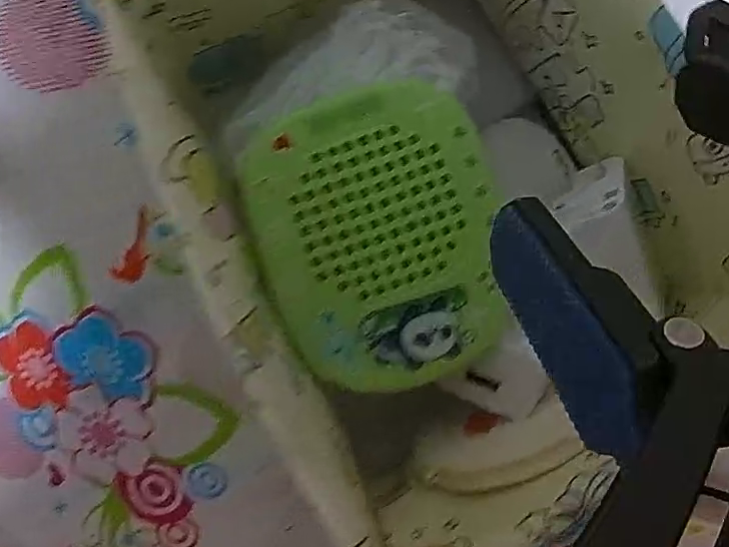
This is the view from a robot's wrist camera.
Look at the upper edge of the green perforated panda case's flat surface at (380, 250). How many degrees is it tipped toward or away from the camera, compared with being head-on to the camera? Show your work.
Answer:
Normal (right, down, forward): x=0.10, y=0.10, z=-0.99
Result: 4° toward.
